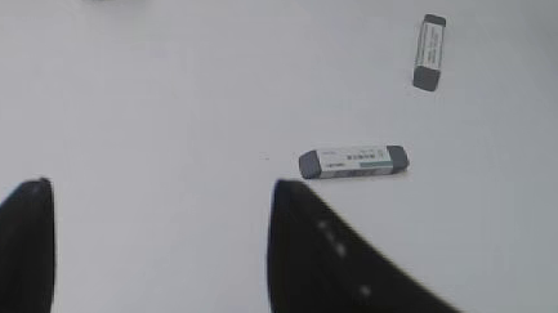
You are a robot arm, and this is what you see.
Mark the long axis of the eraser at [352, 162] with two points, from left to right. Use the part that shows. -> [299, 165] and [408, 159]
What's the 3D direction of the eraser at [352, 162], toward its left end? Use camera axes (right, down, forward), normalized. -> (-0.97, 0.07, -0.24)
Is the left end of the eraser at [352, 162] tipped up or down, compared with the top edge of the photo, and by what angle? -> 3 deg down
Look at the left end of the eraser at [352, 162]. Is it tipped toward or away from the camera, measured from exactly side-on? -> Toward the camera
